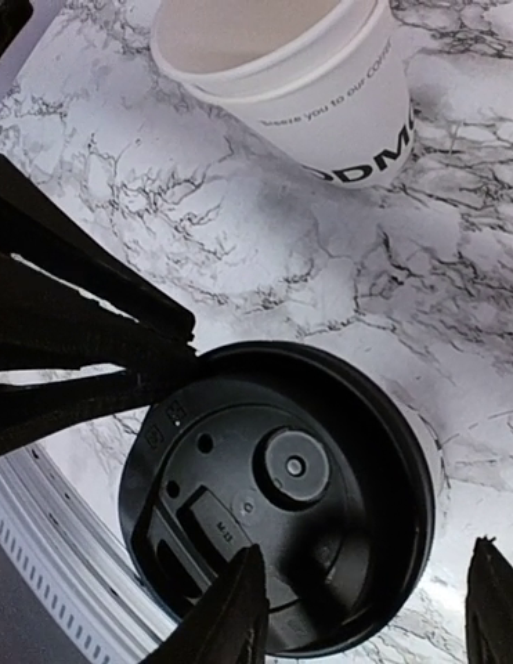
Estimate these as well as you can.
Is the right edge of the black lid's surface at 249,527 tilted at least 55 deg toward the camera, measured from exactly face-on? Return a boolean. False
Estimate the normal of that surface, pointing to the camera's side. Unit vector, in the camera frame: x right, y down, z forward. x=-0.47, y=-0.10, z=-0.88
